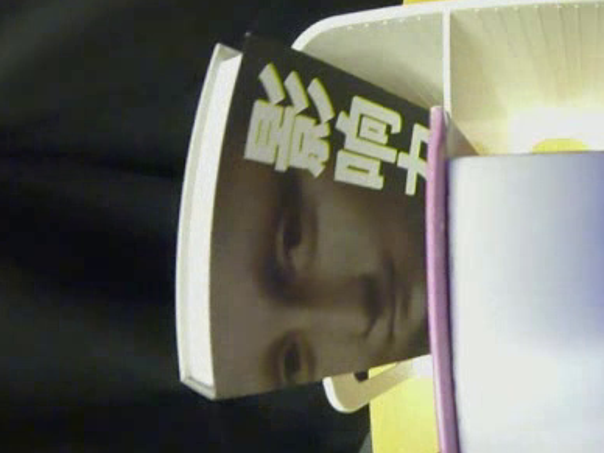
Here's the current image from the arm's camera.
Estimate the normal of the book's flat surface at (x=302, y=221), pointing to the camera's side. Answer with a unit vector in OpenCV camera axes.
x=0.65, y=0.01, z=-0.76

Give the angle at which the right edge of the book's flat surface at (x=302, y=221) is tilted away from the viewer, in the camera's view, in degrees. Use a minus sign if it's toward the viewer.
41

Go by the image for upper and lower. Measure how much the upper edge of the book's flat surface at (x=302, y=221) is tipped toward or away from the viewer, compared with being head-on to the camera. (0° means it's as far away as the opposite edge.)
0°

